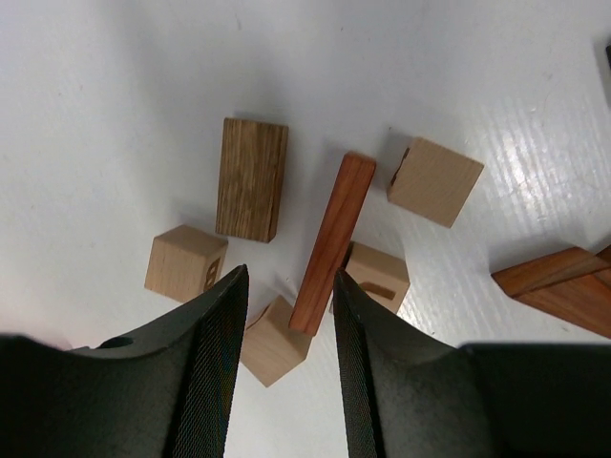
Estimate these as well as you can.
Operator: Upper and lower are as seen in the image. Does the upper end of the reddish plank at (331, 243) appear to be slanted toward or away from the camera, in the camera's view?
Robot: toward the camera
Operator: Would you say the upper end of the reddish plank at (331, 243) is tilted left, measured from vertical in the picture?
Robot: no
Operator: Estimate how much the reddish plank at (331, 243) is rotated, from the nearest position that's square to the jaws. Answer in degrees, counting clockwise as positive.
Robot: 19
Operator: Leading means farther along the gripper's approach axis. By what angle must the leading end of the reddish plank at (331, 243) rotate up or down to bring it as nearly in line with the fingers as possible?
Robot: turn it 57° down
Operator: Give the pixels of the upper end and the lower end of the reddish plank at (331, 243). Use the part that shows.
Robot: (360, 154) and (301, 332)
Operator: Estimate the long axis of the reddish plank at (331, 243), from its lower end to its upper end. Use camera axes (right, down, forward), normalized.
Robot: (0.28, -0.92, -0.28)
